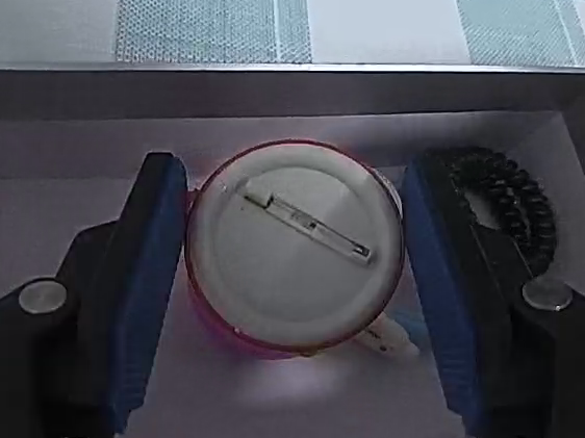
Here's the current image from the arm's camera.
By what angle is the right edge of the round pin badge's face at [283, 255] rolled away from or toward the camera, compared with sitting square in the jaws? away by 4 degrees
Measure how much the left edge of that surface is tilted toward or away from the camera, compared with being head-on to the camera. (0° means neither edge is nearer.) toward by 5 degrees
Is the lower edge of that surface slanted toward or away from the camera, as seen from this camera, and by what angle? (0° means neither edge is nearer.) toward by 11 degrees
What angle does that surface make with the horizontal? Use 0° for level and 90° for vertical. 15 degrees
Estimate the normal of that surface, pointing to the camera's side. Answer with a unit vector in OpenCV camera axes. x=0.09, y=-0.24, z=-0.97
